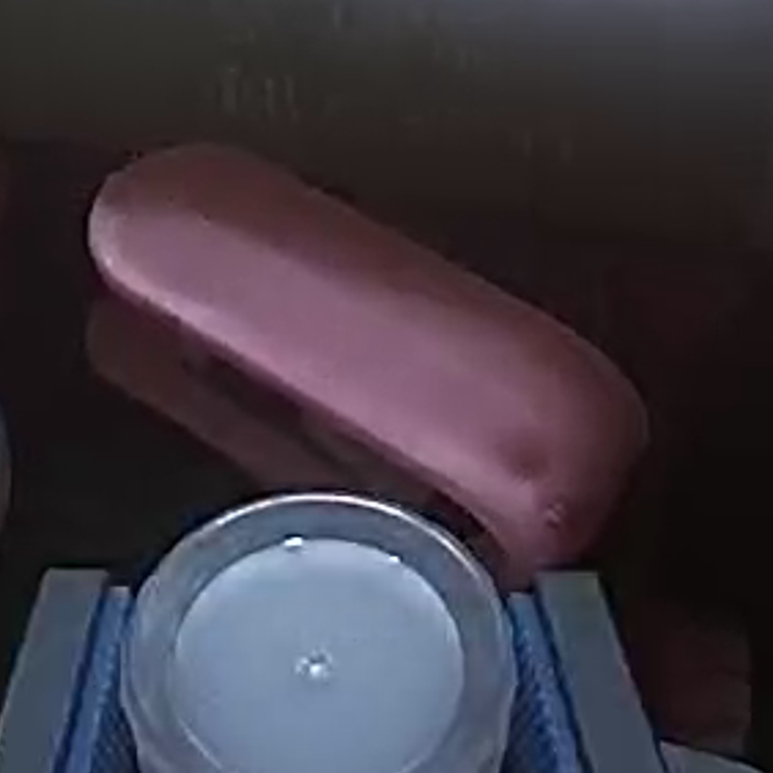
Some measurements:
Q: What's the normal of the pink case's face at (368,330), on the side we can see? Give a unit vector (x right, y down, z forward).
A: [0.10, -0.53, -0.84]
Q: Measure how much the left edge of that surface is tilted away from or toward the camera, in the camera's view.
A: Toward by 6 deg.
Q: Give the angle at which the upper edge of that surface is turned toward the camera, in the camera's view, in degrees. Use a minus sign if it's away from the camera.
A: -34
